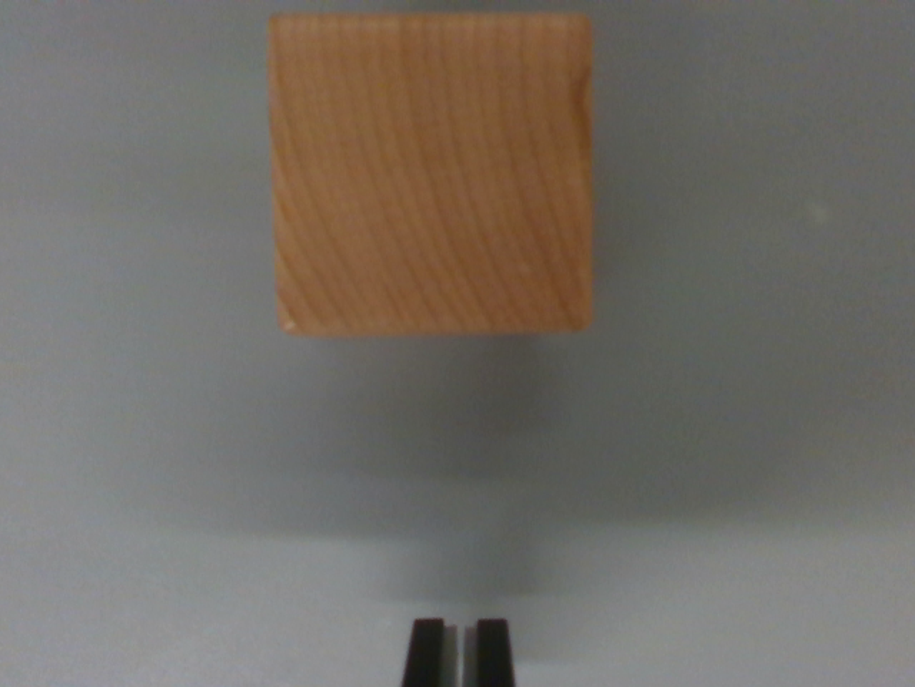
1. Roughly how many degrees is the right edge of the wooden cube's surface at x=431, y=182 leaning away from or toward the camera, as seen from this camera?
1° away.
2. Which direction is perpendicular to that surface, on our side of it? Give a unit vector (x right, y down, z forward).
(0.05, 0.03, -1.00)
